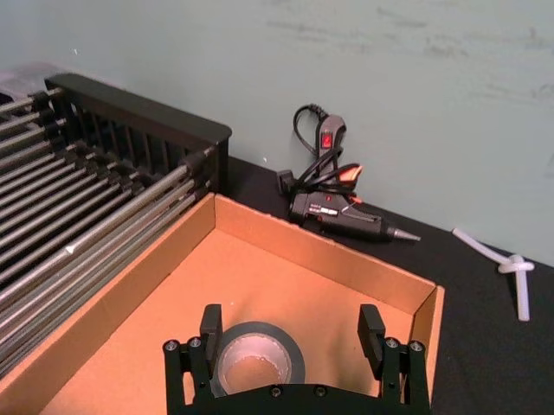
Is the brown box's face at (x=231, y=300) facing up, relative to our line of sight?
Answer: yes
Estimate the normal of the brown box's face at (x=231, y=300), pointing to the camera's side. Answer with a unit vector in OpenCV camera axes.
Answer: x=0.09, y=-0.76, z=-0.64
